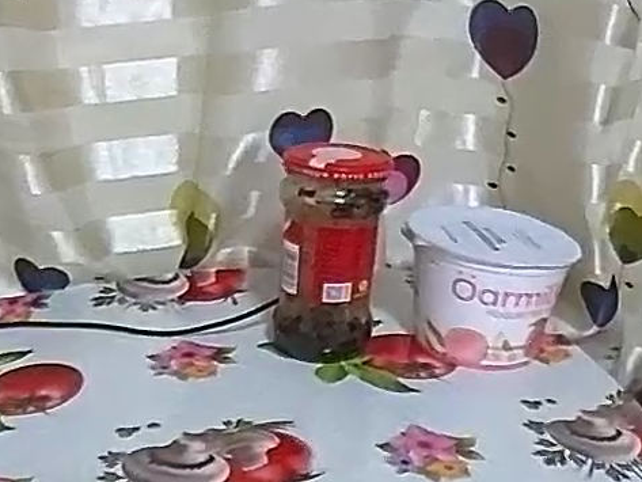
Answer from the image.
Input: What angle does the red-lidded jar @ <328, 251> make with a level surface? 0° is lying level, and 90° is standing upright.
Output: 89°
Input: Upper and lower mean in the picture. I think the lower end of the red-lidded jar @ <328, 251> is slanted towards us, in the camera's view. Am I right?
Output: no
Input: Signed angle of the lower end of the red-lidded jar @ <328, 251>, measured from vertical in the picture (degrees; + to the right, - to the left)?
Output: -5
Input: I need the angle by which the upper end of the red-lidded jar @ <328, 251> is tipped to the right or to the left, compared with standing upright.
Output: 0°
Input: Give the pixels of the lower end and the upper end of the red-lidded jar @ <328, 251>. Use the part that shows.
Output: <319, 361> and <339, 142>
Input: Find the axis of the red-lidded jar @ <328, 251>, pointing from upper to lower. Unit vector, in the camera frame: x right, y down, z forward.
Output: [-0.07, 0.94, 0.33]
